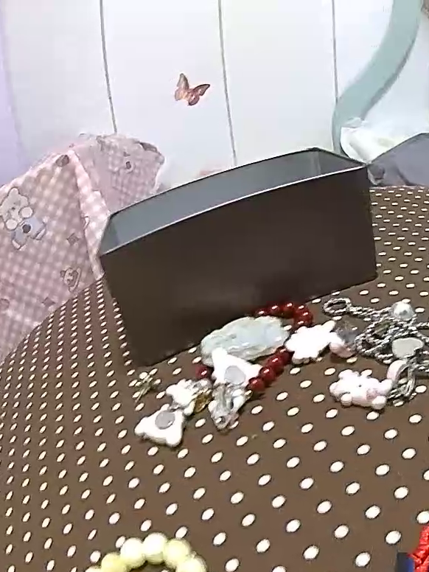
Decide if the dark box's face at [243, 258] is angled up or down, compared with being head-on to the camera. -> Down
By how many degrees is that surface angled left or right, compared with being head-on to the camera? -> 13 degrees right
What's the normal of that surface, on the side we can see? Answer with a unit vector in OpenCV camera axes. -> x=0.16, y=0.37, z=-0.92
